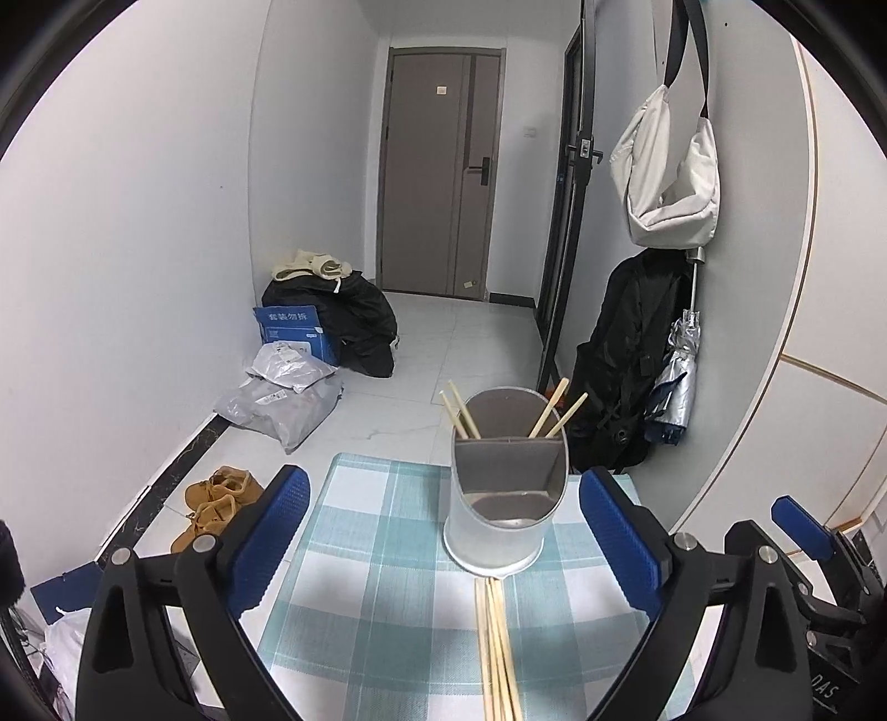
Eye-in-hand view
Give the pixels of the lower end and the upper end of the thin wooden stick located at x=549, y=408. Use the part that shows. x=530, y=438 and x=567, y=378
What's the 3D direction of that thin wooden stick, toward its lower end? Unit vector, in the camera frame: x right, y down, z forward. (-0.43, 0.87, 0.25)
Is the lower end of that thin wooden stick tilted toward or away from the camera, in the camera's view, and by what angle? 13 degrees away.
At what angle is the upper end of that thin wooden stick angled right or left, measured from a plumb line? 17 degrees right.
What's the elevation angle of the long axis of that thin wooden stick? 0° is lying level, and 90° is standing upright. 67 degrees.
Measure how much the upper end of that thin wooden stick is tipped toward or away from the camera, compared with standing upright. 18 degrees away.
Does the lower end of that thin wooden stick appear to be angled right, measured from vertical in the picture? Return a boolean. False
